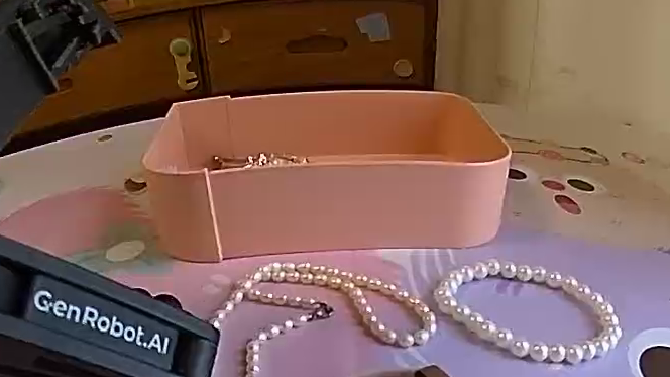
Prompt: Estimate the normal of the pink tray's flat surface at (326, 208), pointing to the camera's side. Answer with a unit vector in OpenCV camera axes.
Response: x=0.07, y=0.42, z=-0.90

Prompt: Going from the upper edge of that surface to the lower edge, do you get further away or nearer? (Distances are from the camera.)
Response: further away

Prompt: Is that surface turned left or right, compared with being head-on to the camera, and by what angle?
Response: 4 degrees right

